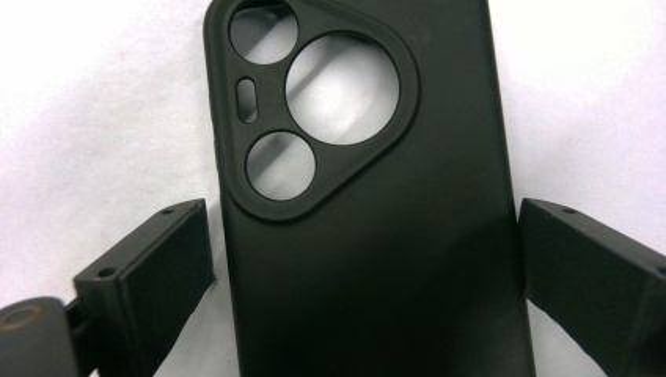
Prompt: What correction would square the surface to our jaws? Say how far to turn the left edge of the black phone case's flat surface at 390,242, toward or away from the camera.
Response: turn it 1 deg toward the camera

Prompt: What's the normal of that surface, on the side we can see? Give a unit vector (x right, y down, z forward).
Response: [-0.01, -0.01, -1.00]

